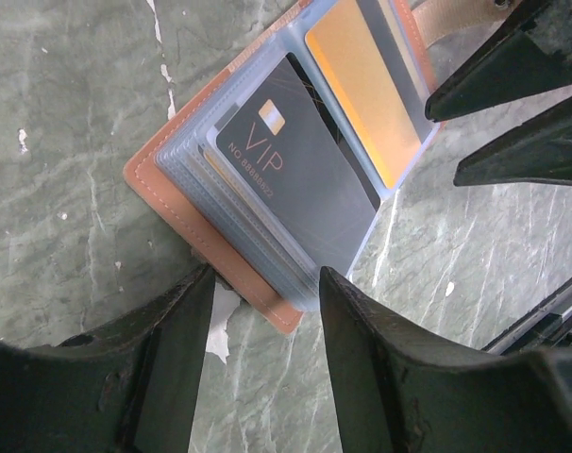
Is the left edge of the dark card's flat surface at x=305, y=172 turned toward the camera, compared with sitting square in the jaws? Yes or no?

Yes

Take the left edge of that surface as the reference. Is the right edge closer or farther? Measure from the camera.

Farther

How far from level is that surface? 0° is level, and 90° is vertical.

9°

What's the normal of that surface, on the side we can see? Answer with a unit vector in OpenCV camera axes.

x=0.66, y=0.04, z=-0.75

